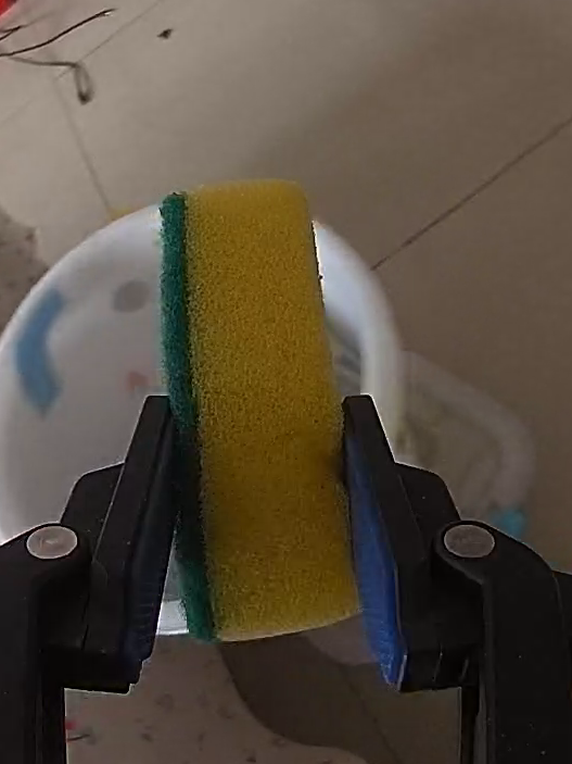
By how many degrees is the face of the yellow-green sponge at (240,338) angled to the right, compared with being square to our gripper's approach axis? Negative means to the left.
2
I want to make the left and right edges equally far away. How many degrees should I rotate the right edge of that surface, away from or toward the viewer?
0 deg
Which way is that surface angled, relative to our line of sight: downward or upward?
Up
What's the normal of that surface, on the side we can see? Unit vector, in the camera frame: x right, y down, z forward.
[0.06, -0.30, -0.95]
